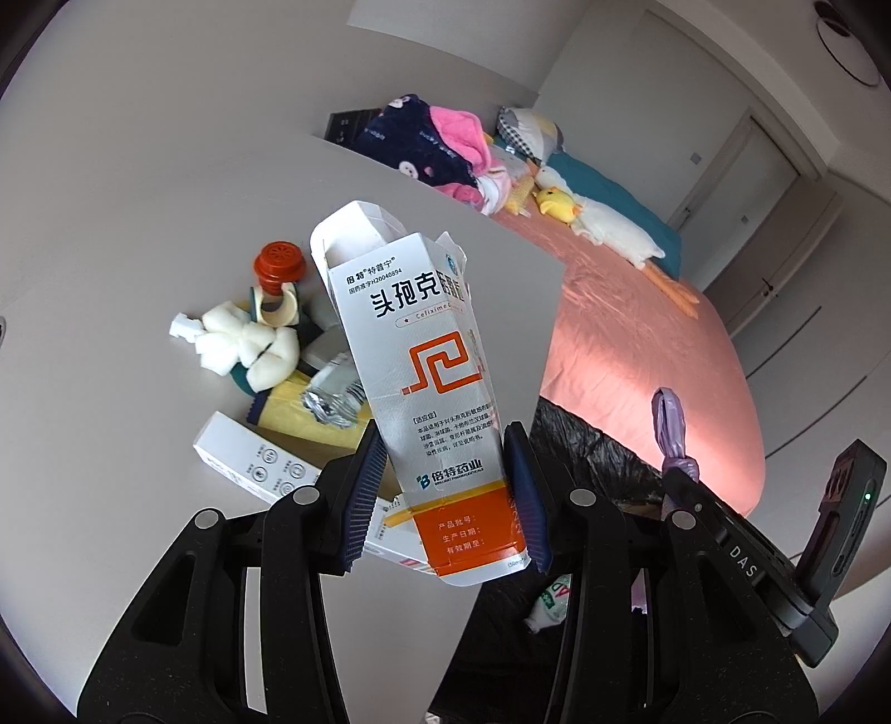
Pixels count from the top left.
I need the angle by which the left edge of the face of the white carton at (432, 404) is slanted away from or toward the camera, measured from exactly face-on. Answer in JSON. {"direction": "away", "degrees": 5}
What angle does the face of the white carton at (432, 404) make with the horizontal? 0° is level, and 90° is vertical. 42 degrees.
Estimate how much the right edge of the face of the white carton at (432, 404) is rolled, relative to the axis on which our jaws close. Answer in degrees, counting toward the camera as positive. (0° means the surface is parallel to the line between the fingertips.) 3
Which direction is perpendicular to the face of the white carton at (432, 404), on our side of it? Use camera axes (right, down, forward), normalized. [-0.04, -0.06, -1.00]
